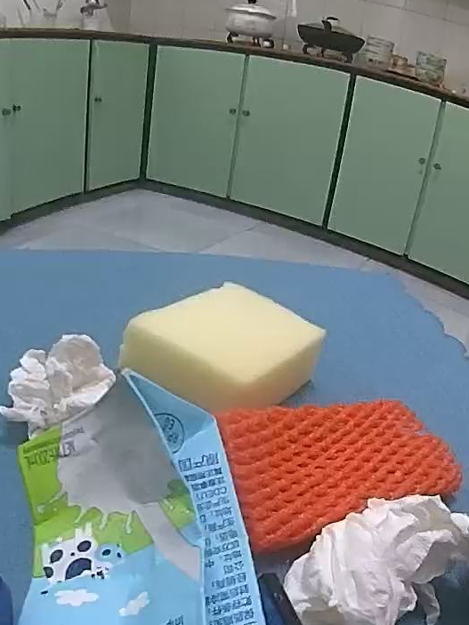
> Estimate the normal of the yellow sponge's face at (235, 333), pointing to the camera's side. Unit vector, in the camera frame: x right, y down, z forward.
[0.19, -0.87, -0.46]
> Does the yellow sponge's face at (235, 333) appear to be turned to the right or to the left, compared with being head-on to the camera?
right
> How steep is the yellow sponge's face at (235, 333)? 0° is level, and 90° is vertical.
2°
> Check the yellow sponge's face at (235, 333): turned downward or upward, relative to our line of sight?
up
